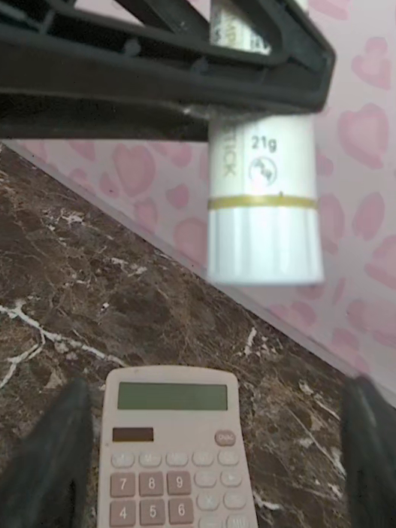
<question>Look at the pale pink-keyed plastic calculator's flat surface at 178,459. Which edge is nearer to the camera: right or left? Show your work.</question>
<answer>Normal (right, down, forward): (0.25, -0.67, -0.70)
Result: Left</answer>
